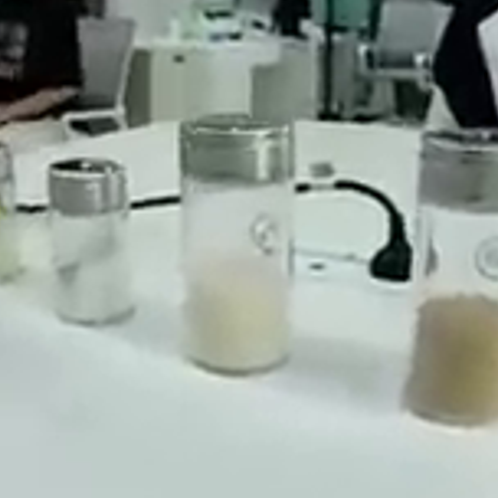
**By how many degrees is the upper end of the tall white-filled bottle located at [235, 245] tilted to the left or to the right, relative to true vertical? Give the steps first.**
Ends: upper [228, 115]; lower [241, 375]
Axis, lower to upper (right, down, forward): (-0.04, -0.95, -0.32)
Up: (0.00, -0.95, -0.33)
Result: to the left by 2 degrees

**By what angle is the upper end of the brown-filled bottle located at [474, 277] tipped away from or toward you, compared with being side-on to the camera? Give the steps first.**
Ends: upper [487, 129]; lower [454, 425]
Axis, lower to upper (right, down, forward): (0.01, -0.95, -0.32)
Result: toward me by 21 degrees

